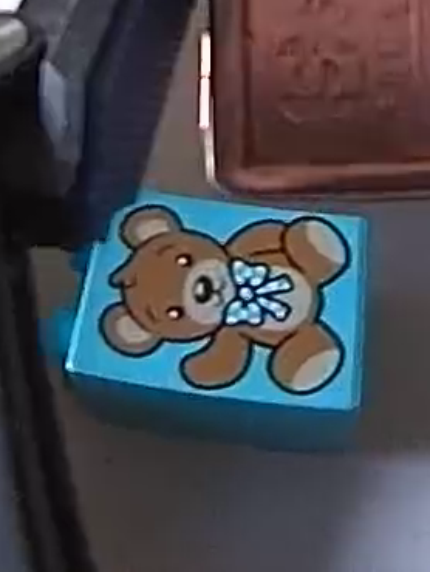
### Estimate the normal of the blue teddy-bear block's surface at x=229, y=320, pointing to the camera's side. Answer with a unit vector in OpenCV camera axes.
(-0.03, -0.37, -0.93)

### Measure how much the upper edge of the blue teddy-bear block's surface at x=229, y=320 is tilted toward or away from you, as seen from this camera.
away by 19 degrees

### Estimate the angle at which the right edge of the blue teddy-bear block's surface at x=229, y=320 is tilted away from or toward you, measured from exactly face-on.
toward by 1 degree

